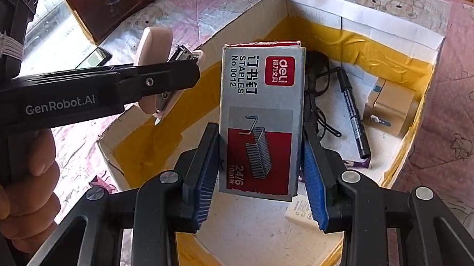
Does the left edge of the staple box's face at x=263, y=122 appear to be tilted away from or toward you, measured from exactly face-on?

away from me

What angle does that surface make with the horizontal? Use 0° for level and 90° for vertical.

36°

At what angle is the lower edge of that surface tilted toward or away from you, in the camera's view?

5° away from me

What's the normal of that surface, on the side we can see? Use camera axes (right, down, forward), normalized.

(-0.31, 0.12, -0.94)

